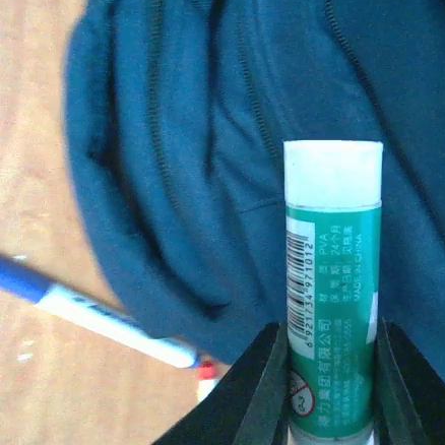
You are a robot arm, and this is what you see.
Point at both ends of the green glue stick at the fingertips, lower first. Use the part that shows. (x=334, y=444) and (x=332, y=141)
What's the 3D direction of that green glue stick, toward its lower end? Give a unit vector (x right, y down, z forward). (0.05, 0.98, 0.20)
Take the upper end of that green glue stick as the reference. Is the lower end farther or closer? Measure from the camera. Farther
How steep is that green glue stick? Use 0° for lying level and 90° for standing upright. 1 degree
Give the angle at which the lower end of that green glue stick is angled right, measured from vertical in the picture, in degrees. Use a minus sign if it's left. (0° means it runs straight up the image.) 0
